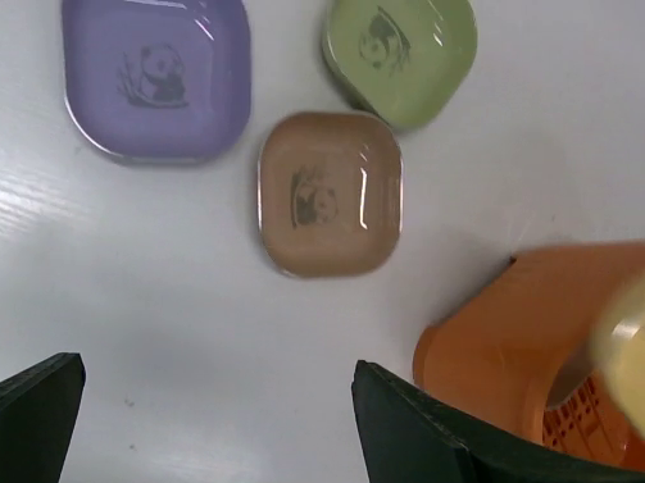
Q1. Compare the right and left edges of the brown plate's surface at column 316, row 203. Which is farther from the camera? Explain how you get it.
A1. Normal (right, down, forward): x=0.51, y=0.02, z=-0.86
Result: the right edge

